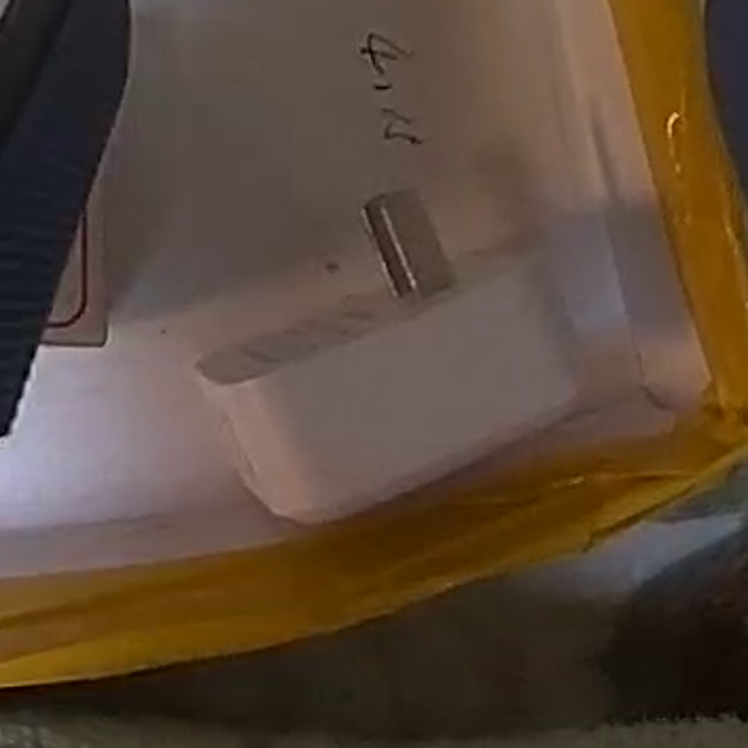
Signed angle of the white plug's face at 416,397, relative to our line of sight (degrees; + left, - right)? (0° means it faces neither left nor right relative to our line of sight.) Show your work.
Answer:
Normal (right, down, forward): x=0.23, y=0.13, z=-0.96
Result: -15
